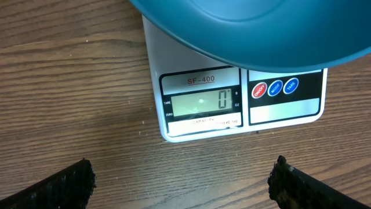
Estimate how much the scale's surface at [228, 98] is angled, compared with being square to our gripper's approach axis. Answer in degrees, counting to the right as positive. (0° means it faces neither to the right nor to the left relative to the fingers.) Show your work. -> Normal (right, down, forward): x=0.07, y=0.24, z=-0.97
Fingers: x=0.01, y=-0.44, z=0.90
Result: 4
